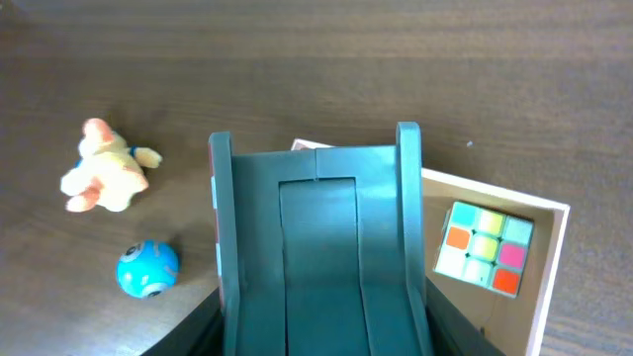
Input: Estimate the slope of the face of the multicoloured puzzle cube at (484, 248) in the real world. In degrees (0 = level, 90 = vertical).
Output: 1 degree.
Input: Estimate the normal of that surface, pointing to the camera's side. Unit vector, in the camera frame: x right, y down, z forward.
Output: (-0.28, -0.24, -0.93)
